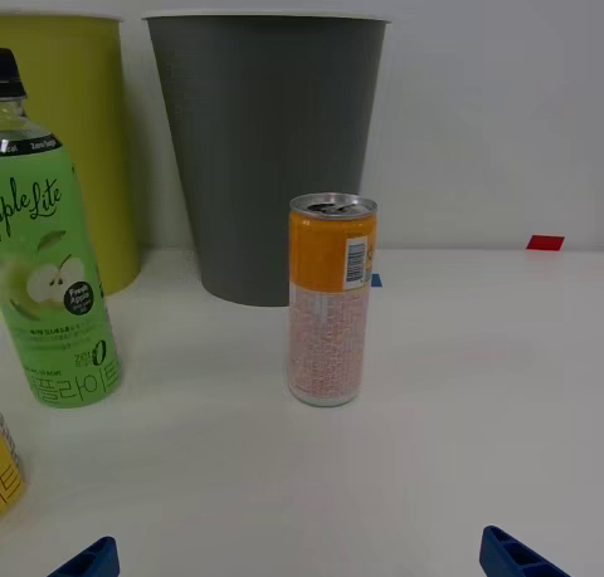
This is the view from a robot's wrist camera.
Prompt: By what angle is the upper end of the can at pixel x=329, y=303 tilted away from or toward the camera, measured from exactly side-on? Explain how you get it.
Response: Ends: upper x=334, y=193; lower x=324, y=405
Axis, lower to upper (right, down, forward): [0.01, -0.91, -0.41]
Result: 27° toward the camera.

